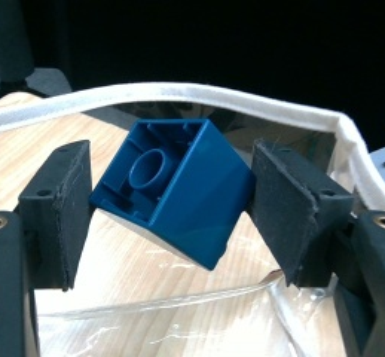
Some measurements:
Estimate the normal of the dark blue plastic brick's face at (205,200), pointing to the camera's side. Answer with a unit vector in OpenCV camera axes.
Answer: x=0.60, y=0.09, z=-0.79
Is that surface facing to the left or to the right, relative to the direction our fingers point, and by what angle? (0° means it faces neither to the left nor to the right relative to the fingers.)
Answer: 30° right
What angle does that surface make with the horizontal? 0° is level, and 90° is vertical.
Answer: 54°
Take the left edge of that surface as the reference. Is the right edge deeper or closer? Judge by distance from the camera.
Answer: deeper
